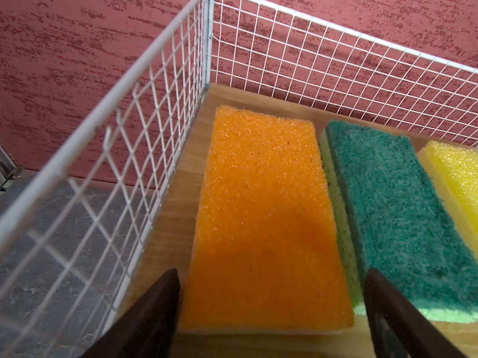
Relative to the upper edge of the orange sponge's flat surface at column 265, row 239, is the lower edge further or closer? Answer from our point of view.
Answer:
closer
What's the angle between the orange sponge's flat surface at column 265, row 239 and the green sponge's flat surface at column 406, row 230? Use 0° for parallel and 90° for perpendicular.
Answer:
2 deg
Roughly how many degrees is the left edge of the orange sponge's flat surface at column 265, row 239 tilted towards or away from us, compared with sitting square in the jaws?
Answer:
towards by 14 deg
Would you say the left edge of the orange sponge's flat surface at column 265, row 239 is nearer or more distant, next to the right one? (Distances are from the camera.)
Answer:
nearer
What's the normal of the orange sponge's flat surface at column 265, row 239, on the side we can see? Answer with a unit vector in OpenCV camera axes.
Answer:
(0.15, -0.57, -0.80)
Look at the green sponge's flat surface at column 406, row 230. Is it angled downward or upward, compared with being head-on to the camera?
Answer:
up
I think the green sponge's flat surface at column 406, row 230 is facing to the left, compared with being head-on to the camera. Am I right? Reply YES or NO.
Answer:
NO
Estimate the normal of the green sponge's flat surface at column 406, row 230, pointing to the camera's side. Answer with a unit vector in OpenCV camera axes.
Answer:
(0.14, -0.60, -0.79)
